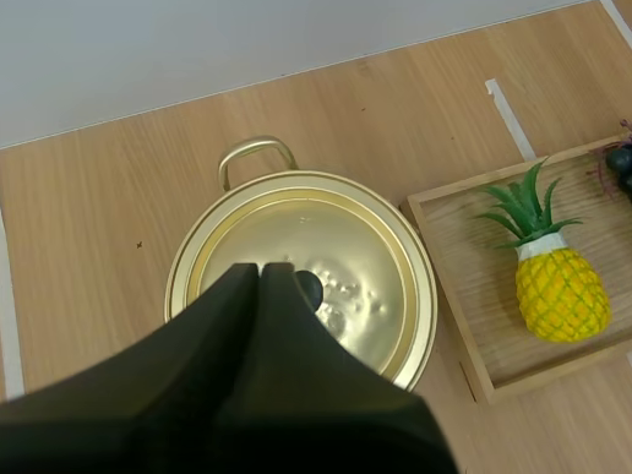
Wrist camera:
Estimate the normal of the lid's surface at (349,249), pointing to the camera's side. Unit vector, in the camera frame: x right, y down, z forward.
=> x=0.07, y=-0.28, z=-0.96
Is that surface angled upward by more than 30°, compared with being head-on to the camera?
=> no
